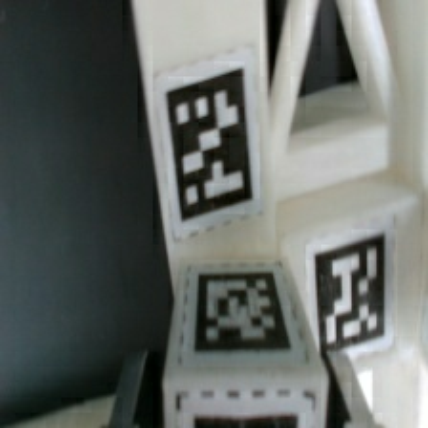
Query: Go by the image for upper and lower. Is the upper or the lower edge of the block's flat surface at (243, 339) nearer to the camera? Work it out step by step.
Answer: Normal (right, down, forward): x=-0.02, y=-0.91, z=-0.40
Result: The lower edge.
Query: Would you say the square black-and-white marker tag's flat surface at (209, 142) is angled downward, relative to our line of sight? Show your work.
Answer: Normal (right, down, forward): x=0.03, y=0.37, z=-0.93
Result: Yes.
